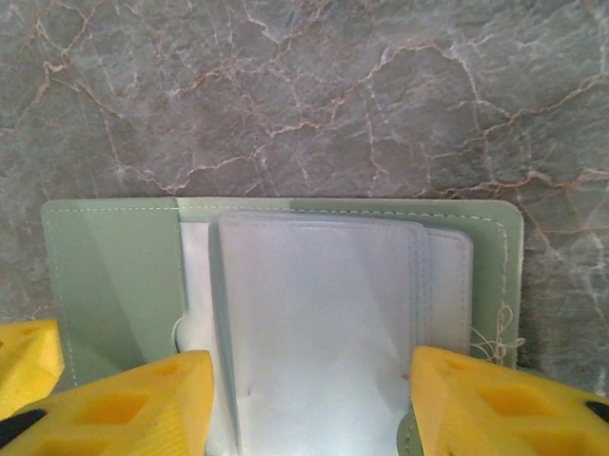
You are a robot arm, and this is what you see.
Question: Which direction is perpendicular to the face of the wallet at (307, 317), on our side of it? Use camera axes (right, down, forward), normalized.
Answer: [-0.40, 0.15, -0.91]

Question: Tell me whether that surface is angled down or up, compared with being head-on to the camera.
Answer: down

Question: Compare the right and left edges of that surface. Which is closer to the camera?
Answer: the right edge

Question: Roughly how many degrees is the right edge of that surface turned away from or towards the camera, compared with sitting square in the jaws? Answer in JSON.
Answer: {"direction": "towards", "degrees": 23}

